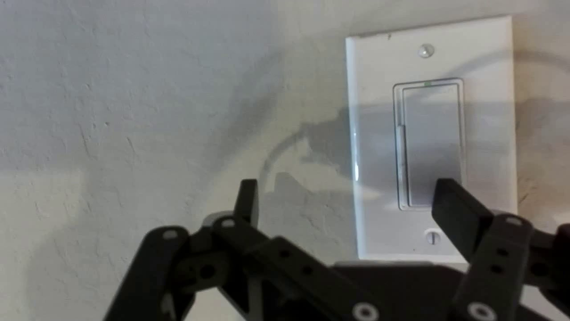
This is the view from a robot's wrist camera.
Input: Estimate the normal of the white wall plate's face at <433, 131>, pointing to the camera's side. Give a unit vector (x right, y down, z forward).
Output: [-0.26, 0.04, -0.96]
